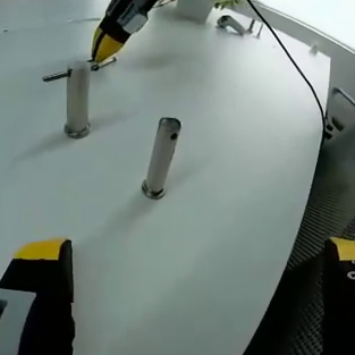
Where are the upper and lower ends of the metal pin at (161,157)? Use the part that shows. (171,117) and (151,198)
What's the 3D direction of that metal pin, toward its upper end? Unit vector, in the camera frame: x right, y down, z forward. (0.23, -0.66, -0.72)
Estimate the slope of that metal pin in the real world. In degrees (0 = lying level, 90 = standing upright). 89°.
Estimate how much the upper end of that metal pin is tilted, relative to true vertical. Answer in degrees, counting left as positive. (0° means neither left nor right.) 1
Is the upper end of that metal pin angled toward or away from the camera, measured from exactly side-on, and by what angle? 44° toward.
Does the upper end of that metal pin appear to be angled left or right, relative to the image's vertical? Right.
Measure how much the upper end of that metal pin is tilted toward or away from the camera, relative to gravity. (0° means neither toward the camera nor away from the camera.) 0°.
